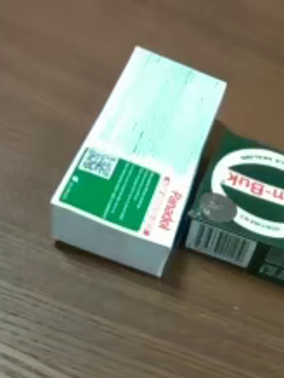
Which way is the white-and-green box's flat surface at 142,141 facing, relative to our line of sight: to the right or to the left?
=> Right
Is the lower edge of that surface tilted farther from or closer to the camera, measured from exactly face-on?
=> Closer
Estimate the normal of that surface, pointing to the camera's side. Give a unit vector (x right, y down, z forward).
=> [0.14, -0.68, -0.72]
